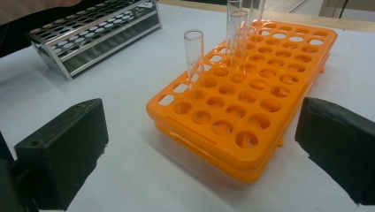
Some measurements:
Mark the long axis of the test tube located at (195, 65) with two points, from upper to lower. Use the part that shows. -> (193, 29) and (198, 100)
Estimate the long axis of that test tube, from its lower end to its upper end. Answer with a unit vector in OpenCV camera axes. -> (-0.08, -0.65, -0.75)
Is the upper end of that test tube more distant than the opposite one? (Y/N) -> N
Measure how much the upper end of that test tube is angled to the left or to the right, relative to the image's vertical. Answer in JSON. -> {"direction": "left", "degrees": 4}
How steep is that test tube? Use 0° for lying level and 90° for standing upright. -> 84°.
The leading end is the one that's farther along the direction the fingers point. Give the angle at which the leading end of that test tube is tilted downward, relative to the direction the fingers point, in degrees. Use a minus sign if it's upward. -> 59
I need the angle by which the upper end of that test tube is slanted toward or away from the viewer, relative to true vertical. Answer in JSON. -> {"direction": "toward", "degrees": 5}
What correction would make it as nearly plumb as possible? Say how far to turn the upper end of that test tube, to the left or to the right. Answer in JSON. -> {"turn": "left", "degrees": 2}
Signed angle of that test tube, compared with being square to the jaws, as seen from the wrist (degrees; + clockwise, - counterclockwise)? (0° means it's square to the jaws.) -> -6
